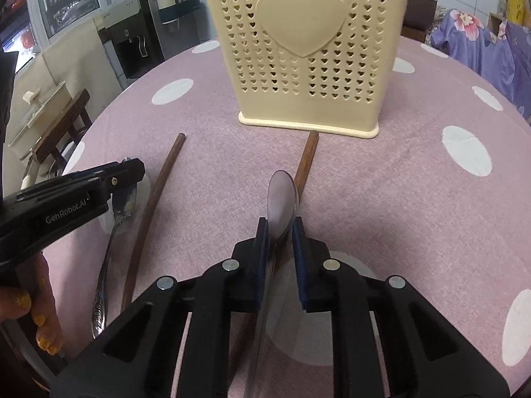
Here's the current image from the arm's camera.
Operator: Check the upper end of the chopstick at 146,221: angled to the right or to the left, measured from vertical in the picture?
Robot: right
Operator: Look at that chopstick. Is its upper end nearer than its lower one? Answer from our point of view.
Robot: no
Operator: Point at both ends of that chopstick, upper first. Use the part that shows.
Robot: 182,133 and 124,312
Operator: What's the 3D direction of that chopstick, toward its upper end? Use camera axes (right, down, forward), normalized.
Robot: [0.11, -0.87, 0.48]
